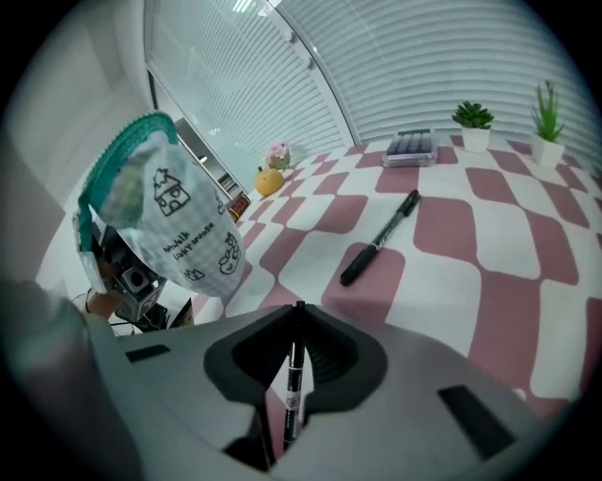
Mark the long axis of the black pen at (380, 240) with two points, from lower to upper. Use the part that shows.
(341, 283) and (417, 190)
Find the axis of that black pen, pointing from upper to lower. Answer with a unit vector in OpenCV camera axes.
[-0.73, 0.68, -0.11]
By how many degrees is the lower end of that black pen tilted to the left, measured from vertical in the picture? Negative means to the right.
39
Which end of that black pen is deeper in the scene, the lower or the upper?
Upper
